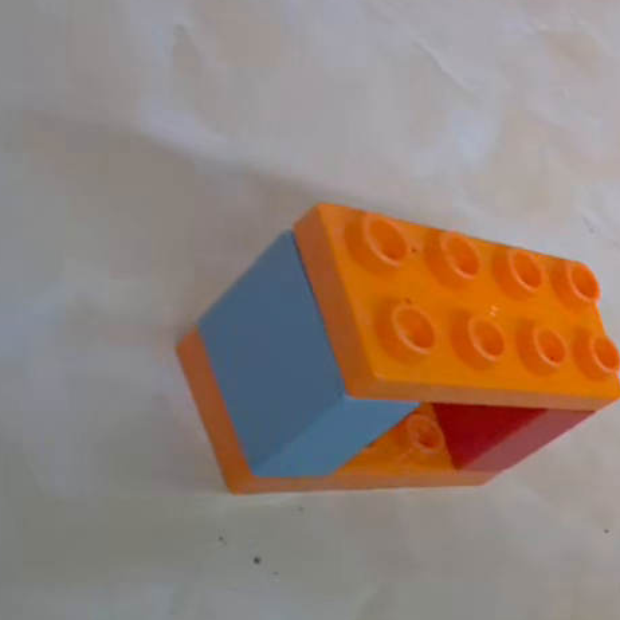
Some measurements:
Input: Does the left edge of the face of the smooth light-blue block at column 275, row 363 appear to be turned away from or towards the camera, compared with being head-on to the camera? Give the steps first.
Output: Normal (right, down, forward): (-0.85, -0.03, -0.52)
Result: away
